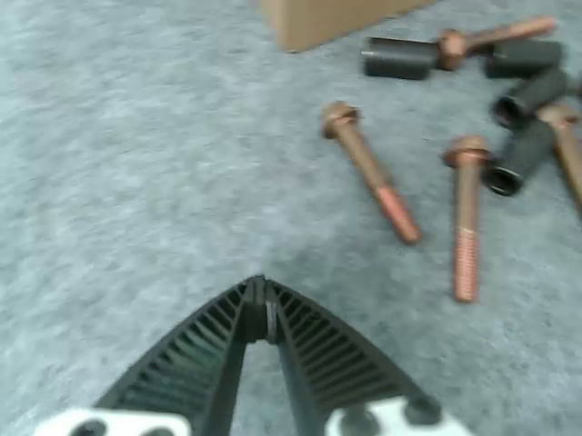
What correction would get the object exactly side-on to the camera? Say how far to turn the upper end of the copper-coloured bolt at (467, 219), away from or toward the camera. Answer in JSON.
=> {"turn": "toward", "degrees": 22}
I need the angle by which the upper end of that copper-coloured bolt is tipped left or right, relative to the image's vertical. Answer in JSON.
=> {"direction": "right", "degrees": 1}
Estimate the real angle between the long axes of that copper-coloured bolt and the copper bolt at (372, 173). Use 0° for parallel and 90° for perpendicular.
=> 36°
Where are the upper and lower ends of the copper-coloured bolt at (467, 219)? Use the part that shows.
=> (468, 135) and (465, 302)
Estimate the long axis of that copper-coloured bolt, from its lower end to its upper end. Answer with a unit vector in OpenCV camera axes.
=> [0.15, -0.93, 0.32]
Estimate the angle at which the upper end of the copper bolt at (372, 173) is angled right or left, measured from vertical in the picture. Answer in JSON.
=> {"direction": "left", "degrees": 33}
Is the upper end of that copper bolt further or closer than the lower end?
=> further
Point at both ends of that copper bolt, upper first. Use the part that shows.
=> (329, 105) and (416, 241)
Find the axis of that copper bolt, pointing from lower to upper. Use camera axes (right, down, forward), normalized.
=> [-0.45, -0.84, 0.30]
